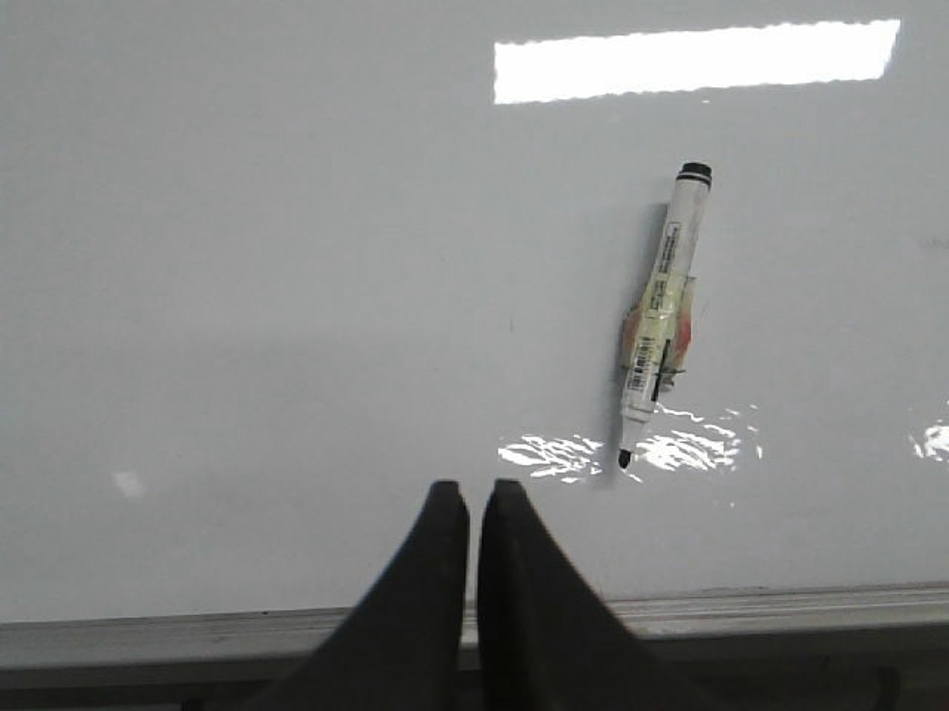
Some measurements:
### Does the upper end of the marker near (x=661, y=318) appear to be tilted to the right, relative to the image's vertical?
Yes.

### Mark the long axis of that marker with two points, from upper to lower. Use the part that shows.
(x=700, y=163) and (x=624, y=468)

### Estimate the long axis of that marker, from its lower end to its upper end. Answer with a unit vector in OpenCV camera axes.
(0.25, -0.97, 0.02)

